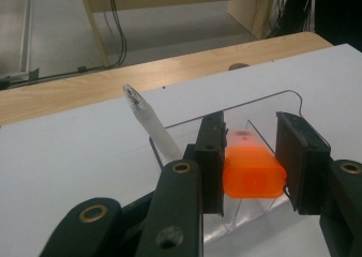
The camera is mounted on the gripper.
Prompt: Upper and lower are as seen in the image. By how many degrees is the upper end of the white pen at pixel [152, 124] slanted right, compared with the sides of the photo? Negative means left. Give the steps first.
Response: Ends: upper [125, 85]; lower [177, 161]
Result: -34

